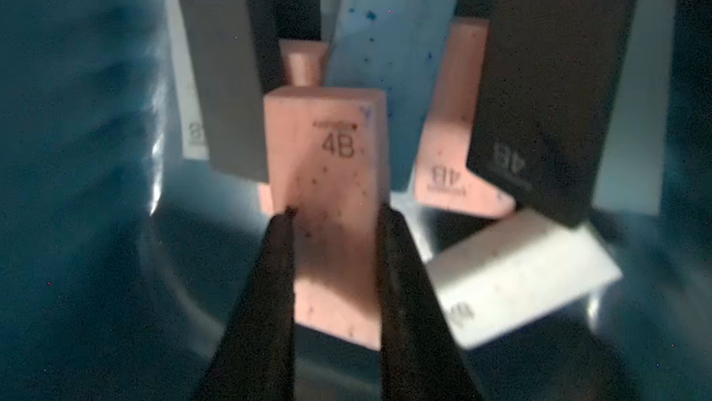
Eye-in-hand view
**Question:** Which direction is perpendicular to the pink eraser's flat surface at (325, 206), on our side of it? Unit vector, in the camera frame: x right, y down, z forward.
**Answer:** x=-0.30, y=0.40, z=-0.87

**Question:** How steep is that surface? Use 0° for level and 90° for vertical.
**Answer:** 8°

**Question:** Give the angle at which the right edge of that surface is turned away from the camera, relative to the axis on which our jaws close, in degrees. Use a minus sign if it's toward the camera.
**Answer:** -19

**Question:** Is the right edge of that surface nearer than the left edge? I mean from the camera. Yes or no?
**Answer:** yes

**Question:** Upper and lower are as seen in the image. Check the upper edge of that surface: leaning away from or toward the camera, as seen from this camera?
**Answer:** toward

